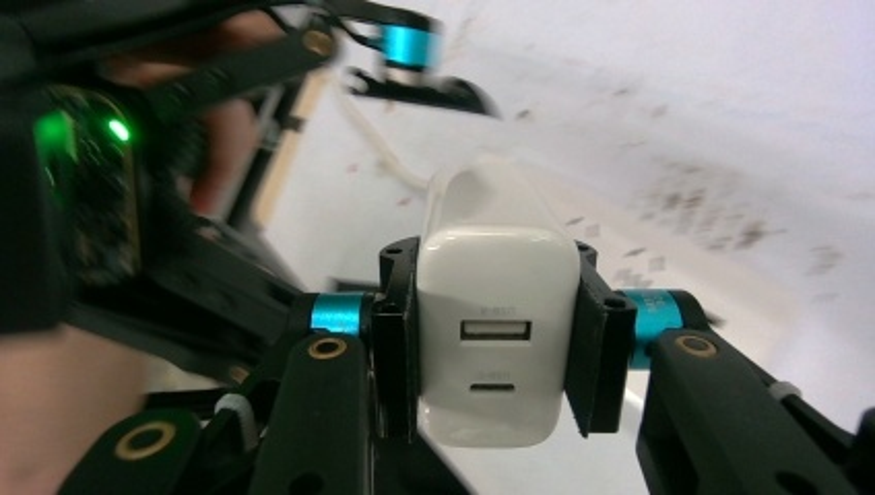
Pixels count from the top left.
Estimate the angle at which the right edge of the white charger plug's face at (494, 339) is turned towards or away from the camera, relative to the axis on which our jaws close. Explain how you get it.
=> Normal (right, down, forward): x=-0.02, y=0.32, z=-0.95
Line between the fingertips: x=1.00, y=0.01, z=0.01
Result: 2° towards the camera.
